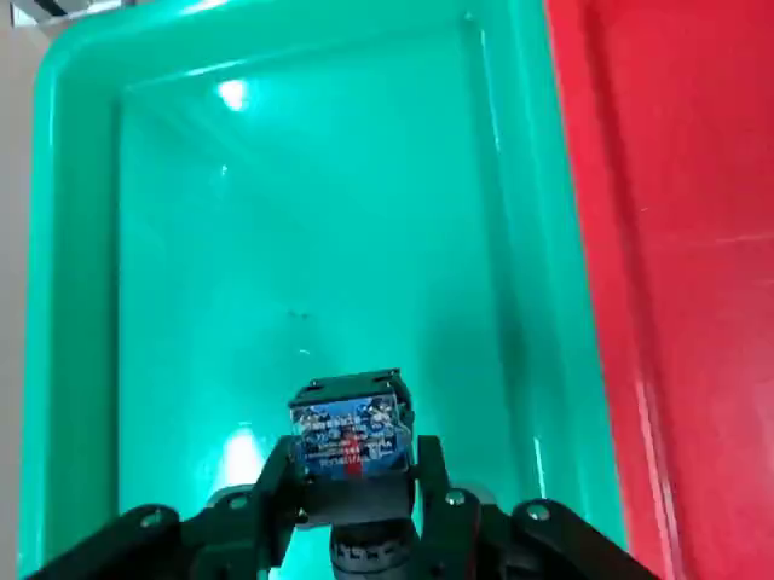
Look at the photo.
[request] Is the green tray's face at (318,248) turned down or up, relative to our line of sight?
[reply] up
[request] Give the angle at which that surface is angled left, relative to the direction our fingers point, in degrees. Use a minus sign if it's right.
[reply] 10
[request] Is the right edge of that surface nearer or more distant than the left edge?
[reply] nearer
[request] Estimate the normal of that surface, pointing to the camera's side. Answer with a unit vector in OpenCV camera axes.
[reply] x=-0.19, y=-0.14, z=-0.97
